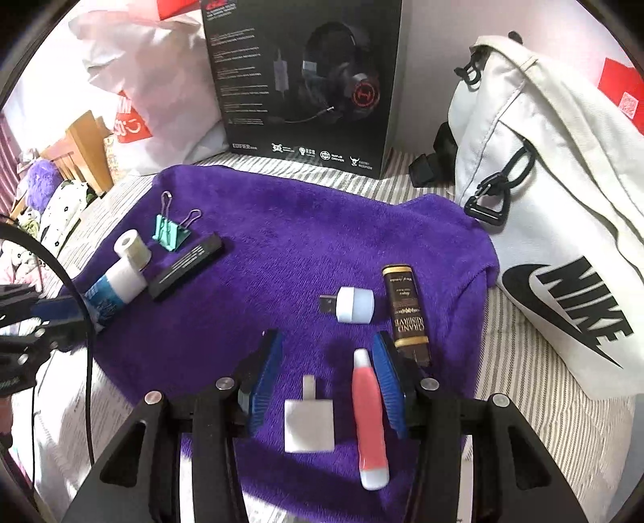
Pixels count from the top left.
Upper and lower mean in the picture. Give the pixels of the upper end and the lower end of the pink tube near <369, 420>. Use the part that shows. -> <360, 348> and <376, 489>
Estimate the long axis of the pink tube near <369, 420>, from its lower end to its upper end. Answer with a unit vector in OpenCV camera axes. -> x=-0.07, y=-0.80, z=0.59
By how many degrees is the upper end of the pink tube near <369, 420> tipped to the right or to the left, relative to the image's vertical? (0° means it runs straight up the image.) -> left by 6°
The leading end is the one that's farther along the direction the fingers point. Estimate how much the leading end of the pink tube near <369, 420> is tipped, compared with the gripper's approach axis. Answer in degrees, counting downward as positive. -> -42
